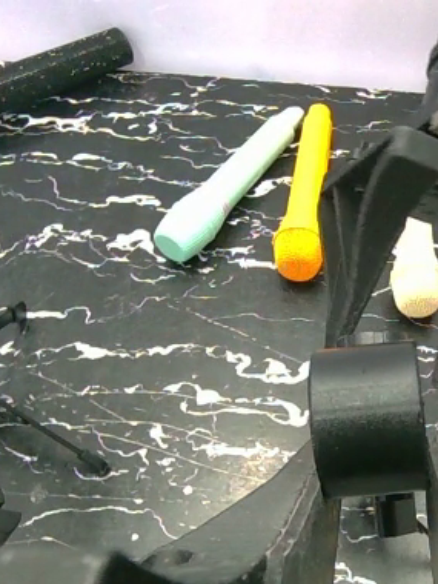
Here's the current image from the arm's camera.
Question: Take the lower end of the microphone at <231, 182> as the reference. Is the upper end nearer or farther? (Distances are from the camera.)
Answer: Farther.

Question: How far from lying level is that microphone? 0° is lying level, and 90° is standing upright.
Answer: 5 degrees.

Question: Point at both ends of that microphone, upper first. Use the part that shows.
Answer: <301, 108> and <163, 254>

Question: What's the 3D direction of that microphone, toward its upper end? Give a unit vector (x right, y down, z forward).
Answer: x=0.52, y=-0.66, z=0.54

